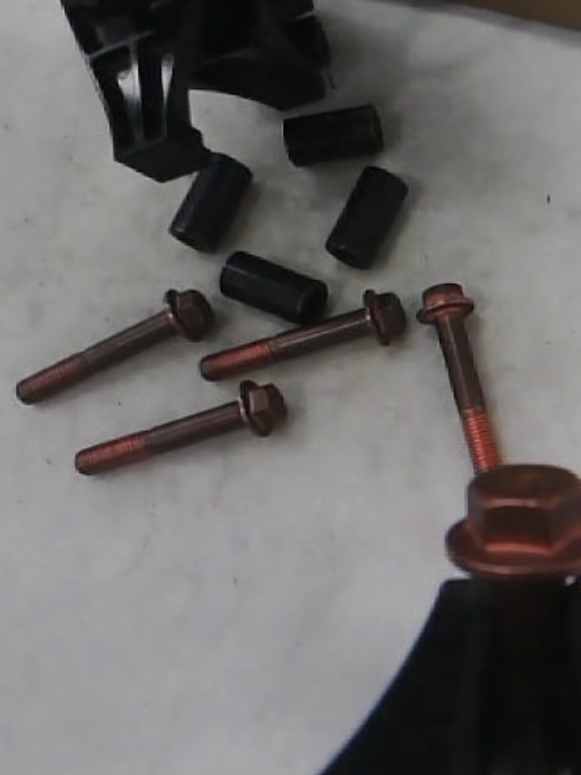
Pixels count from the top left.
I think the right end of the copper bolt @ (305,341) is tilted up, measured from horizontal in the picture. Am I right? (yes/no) yes
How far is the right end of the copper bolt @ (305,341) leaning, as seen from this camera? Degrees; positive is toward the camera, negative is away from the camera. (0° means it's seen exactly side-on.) 21
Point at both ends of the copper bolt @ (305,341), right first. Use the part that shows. (404,311) and (201,372)
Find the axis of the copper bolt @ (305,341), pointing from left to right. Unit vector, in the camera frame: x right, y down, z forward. x=0.88, y=-0.27, z=-0.39
